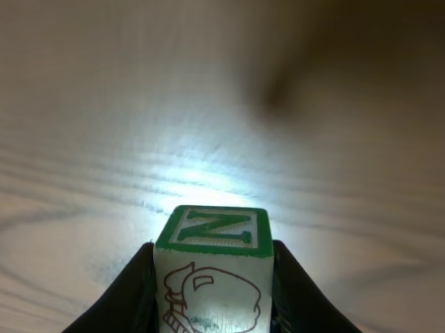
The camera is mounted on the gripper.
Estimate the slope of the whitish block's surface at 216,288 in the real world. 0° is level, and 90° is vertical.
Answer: 12°.
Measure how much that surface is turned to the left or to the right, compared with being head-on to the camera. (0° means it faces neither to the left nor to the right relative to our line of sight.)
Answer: 3° to the left.
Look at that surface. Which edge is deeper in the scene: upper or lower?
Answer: The lower edge.
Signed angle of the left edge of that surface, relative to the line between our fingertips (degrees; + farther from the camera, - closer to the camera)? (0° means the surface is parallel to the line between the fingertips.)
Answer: 4
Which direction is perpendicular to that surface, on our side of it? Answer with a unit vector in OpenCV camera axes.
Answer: [-0.03, 0.18, -0.98]
